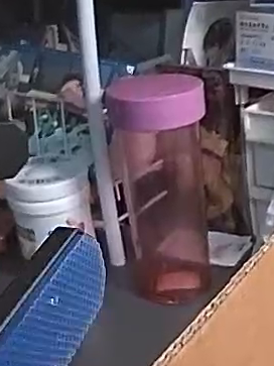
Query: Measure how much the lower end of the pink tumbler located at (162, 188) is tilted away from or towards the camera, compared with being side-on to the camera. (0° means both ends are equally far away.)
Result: 28 degrees away
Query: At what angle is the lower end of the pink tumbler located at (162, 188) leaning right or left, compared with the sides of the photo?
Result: 6 degrees right
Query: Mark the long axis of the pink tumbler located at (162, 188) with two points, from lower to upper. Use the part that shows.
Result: (177, 302) and (152, 74)
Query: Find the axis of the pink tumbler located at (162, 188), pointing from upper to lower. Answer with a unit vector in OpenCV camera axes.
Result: x=0.10, y=0.89, z=0.45
